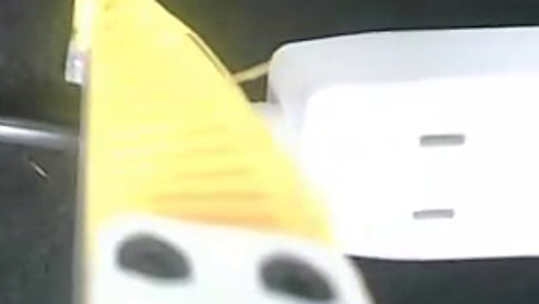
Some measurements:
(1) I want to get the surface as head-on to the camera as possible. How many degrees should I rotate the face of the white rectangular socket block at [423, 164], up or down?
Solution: Turn it 27° up
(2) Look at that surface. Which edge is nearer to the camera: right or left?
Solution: Left
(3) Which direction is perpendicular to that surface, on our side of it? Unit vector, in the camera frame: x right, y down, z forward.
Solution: x=0.21, y=0.43, z=-0.87
